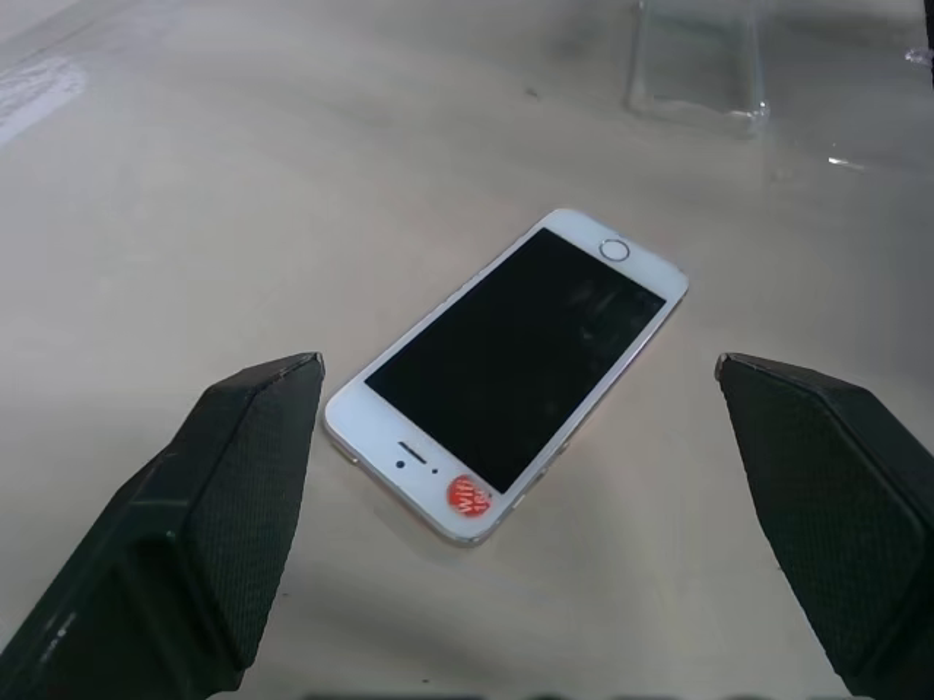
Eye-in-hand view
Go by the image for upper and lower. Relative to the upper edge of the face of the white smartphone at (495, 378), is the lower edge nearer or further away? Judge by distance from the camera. nearer
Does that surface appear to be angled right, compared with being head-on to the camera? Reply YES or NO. YES
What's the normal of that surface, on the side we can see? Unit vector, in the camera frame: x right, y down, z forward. (0.11, -0.56, -0.82)
